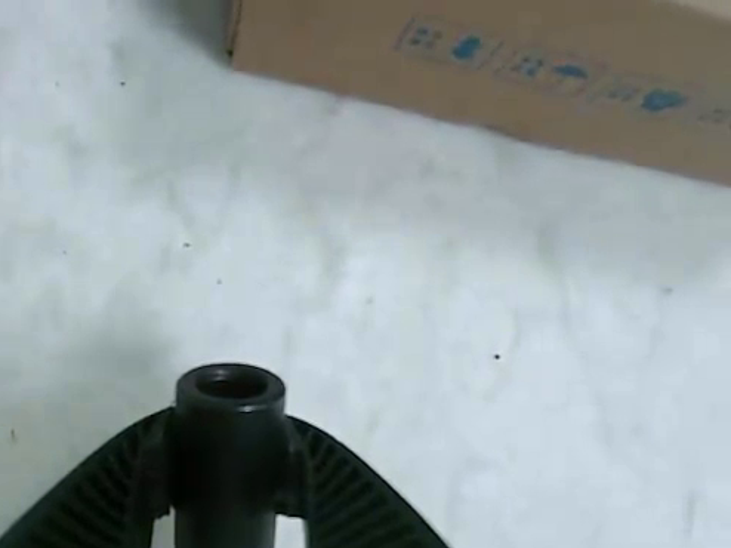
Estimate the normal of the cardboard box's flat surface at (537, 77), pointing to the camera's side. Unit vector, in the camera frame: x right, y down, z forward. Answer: [-0.12, 0.94, -0.31]
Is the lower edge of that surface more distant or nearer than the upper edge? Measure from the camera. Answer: More distant.
